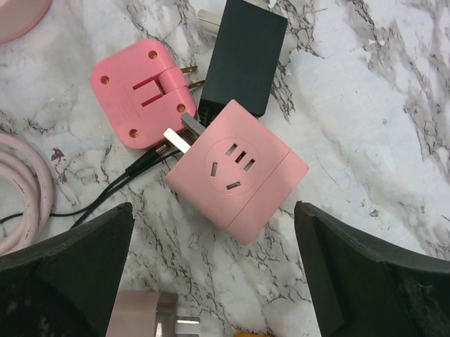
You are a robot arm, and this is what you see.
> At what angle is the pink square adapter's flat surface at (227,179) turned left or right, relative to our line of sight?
right by 7°
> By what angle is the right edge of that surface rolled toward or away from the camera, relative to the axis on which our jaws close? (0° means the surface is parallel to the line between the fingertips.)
away by 7°
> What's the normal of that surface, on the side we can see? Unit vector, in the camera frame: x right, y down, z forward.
(0.11, -0.03, -0.99)
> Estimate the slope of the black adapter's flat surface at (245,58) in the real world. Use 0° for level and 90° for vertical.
1°
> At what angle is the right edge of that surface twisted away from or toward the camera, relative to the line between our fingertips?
away by 8°
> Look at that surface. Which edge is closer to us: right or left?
left
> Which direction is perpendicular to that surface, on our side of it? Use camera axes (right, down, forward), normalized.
(0.13, -0.01, -0.99)
